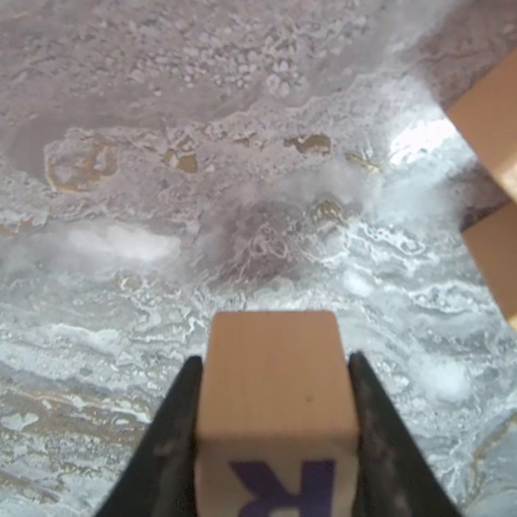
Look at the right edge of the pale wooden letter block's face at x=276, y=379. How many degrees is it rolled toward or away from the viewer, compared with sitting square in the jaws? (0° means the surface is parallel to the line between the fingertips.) away by 1 degree
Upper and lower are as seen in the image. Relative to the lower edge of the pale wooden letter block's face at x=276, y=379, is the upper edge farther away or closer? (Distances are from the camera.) farther away
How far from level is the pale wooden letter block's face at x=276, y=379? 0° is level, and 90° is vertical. 82 degrees
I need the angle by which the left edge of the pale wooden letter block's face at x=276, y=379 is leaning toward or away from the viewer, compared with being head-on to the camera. toward by 1 degree
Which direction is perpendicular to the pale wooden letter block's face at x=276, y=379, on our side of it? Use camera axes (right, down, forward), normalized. x=0.00, y=-0.86, z=-0.51
